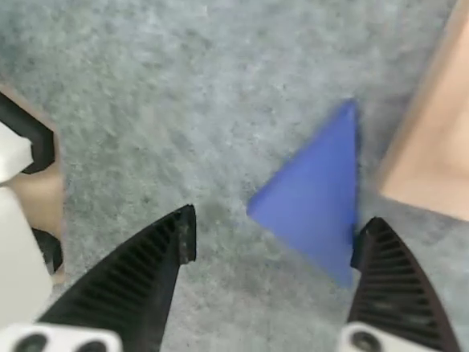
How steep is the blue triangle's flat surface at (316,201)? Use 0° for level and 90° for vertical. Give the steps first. Normal (right, down, forward): (-0.13, 0.47, -0.87)
Up: (-0.14, 0.51, -0.85)
Result: 3°
